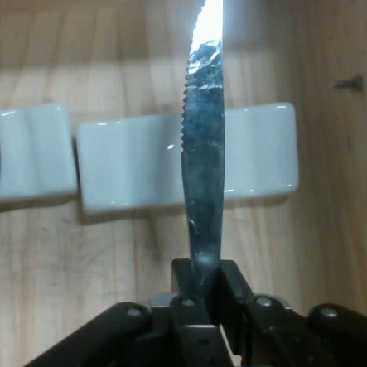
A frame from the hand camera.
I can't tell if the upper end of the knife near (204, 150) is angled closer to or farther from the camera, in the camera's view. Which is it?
farther from the camera
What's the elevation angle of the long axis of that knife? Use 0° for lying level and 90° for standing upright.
5°
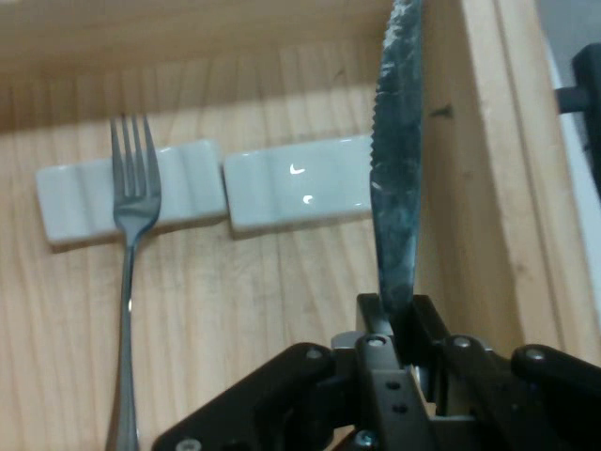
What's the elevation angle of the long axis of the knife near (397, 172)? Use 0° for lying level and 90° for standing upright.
13°
